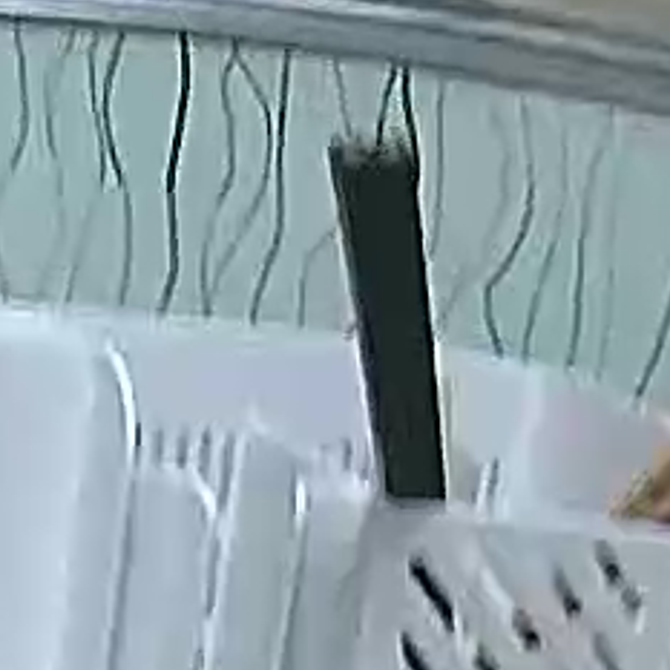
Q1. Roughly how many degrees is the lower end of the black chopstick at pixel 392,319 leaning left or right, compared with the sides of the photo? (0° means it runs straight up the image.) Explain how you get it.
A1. Ends: lower 413,503; upper 368,135
Result: 7 degrees right

